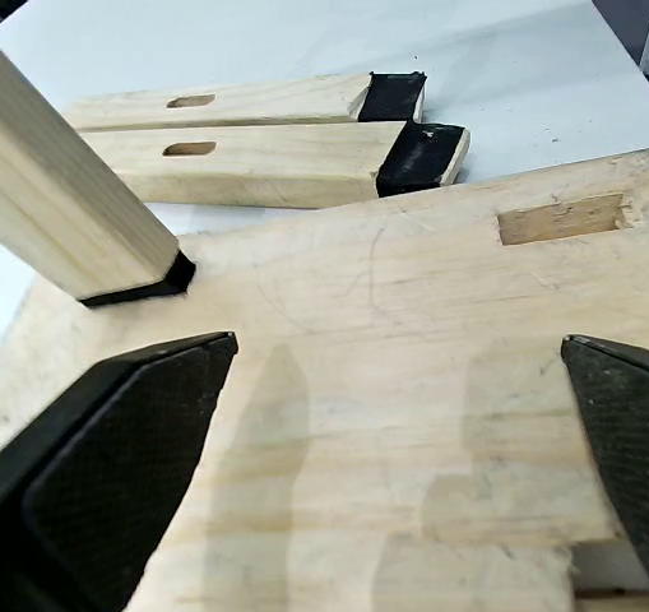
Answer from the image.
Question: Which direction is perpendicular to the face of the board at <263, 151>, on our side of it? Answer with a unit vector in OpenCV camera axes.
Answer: x=-0.34, y=-0.54, z=-0.77

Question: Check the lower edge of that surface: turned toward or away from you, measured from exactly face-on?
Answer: toward

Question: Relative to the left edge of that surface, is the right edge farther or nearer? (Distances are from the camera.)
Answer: nearer

